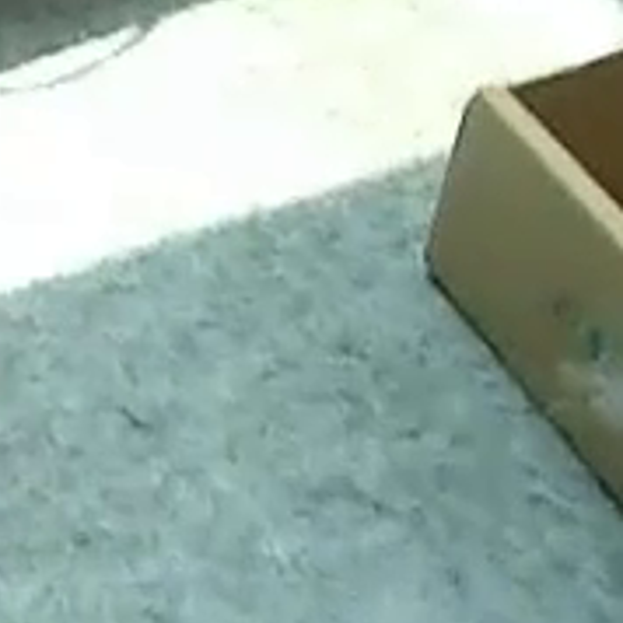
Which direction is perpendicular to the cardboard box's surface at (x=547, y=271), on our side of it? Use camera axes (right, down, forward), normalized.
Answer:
x=-0.88, y=0.28, z=-0.39
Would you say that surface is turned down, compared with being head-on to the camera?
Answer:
Yep
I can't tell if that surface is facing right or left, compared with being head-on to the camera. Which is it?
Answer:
Left
